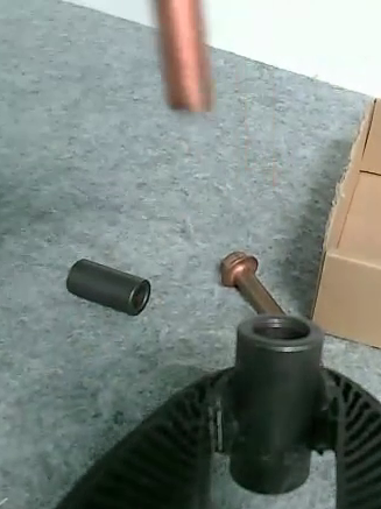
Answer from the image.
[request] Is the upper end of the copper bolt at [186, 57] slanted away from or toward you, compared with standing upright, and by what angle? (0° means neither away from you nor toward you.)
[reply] away by 27°
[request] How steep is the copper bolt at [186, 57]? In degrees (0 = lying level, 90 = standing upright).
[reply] 63°
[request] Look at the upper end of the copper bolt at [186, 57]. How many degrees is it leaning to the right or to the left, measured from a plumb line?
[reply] left by 4°
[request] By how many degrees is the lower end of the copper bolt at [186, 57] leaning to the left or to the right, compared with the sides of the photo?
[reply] right by 6°
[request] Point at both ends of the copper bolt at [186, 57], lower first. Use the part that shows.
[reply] [191, 111] and [180, 0]
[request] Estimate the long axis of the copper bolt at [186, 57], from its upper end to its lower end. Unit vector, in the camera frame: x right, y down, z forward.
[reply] (0.10, 0.96, 0.26)
